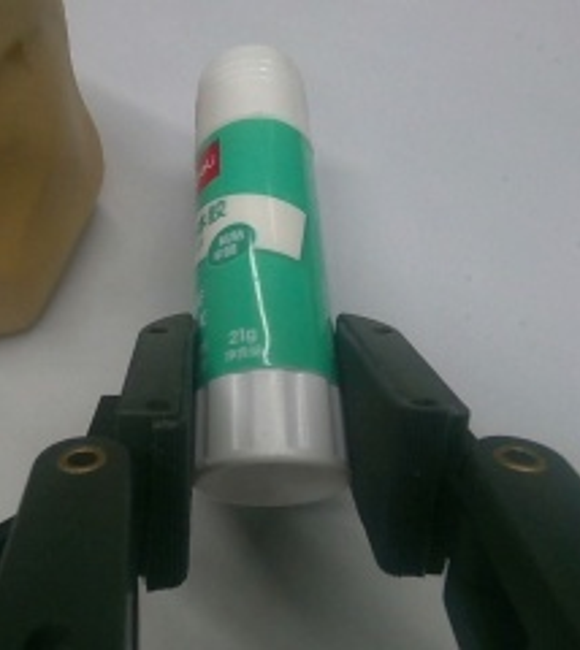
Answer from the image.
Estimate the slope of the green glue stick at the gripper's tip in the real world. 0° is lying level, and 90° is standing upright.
7°
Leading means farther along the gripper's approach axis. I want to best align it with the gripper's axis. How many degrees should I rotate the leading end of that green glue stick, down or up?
turn it 47° down
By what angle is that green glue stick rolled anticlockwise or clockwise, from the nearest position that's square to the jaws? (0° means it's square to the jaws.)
0°
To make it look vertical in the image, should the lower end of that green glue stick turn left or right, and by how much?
turn it 3° left
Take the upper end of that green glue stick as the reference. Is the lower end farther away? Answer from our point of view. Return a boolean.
false
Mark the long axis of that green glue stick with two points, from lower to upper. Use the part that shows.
(270, 505) and (249, 46)
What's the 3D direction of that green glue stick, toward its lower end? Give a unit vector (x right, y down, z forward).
x=0.06, y=0.91, z=-0.42
